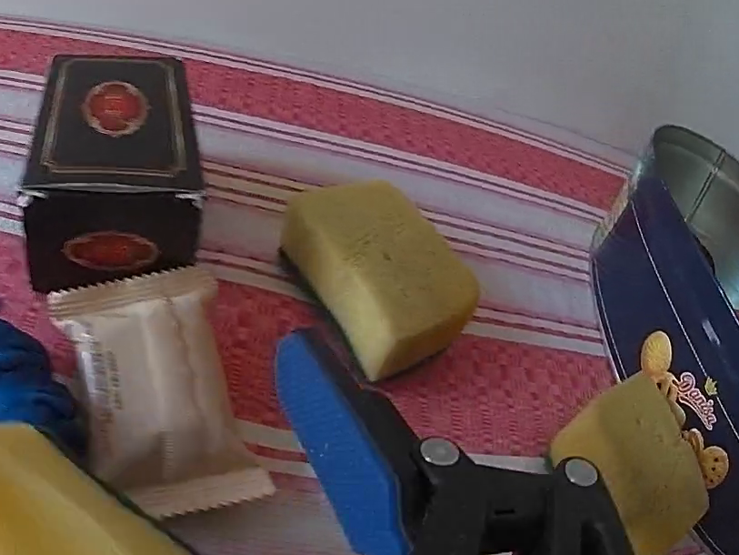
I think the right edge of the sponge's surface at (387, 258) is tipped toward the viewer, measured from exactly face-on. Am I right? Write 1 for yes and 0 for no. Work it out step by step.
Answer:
Normal (right, down, forward): x=0.38, y=-0.65, z=-0.66
Result: 0
